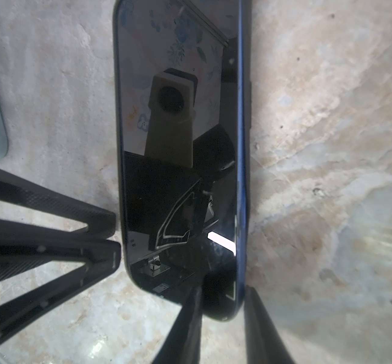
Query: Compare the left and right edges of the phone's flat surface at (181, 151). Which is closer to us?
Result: The right edge
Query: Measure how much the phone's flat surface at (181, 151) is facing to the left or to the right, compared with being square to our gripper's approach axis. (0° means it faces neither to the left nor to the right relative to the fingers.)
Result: To the left by 20°
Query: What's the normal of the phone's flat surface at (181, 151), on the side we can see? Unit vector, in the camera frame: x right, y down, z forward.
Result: x=-0.44, y=0.09, z=-0.89
